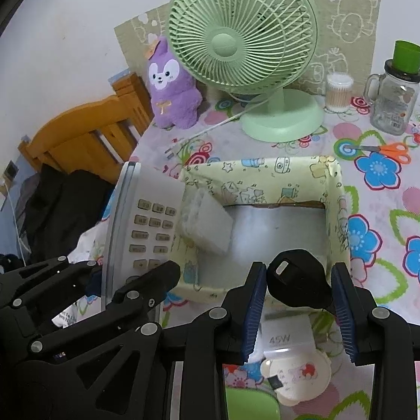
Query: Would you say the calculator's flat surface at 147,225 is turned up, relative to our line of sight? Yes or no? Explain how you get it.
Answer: Normal (right, down, forward): [0.78, 0.20, -0.60]
Result: no
